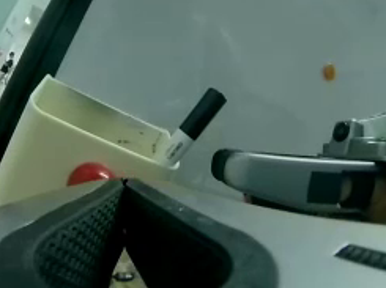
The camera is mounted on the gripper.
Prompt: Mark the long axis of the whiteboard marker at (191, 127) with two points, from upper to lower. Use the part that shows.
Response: (219, 92) and (162, 162)

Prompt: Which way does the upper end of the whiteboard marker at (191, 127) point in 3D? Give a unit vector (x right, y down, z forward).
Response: (0.63, -0.77, 0.03)

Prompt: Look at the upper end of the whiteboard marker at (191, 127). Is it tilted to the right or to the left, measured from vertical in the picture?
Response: to the right

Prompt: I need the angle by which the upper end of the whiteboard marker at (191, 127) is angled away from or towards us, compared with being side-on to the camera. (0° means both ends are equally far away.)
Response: 4° away from us

